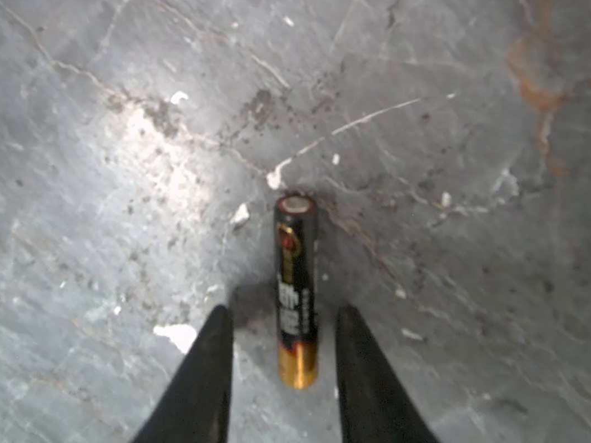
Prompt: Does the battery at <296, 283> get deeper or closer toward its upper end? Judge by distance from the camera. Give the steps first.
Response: Ends: upper <294, 194>; lower <297, 388>
Axis, lower to upper (right, down, forward): [-0.01, -0.89, -0.45]
Result: Closer.

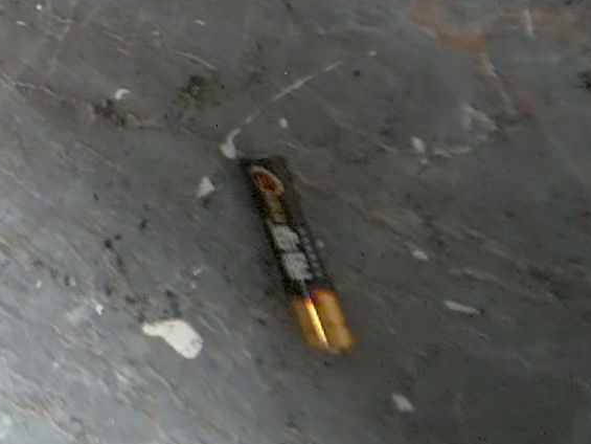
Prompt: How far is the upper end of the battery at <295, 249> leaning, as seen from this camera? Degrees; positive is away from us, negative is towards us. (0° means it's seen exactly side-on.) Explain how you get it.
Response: Ends: upper <261, 156>; lower <333, 352>
Axis, lower to upper (right, down, forward): [-0.22, -0.97, -0.01]
Result: -2

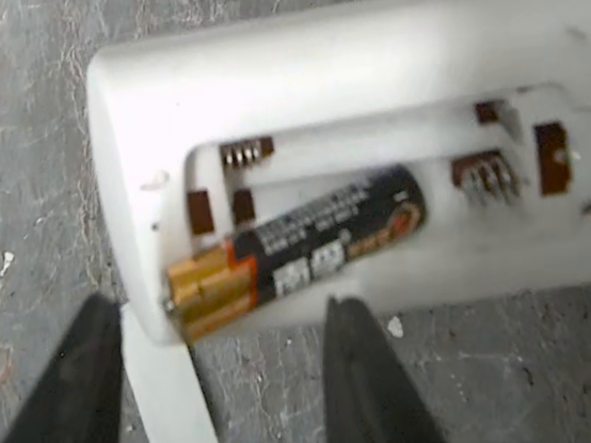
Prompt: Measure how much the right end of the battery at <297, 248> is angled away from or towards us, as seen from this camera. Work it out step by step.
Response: Ends: right <420, 189>; left <170, 309>
Axis, left to right (right, down, forward): [0.91, -0.39, 0.14]
Result: Away by 8°.

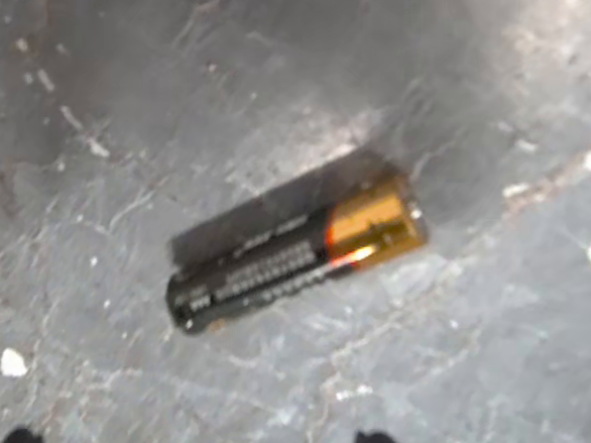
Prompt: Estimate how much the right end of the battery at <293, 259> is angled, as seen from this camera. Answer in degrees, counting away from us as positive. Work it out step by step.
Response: Ends: right <418, 207>; left <169, 310>
Axis, left to right (right, down, forward): [0.84, -0.35, -0.42]
Result: -27

